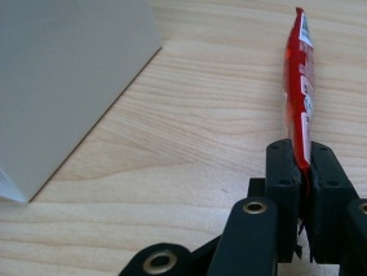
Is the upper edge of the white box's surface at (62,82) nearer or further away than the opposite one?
nearer
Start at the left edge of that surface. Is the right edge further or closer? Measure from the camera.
further
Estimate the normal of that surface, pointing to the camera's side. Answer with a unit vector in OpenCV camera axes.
x=0.88, y=0.20, z=-0.44
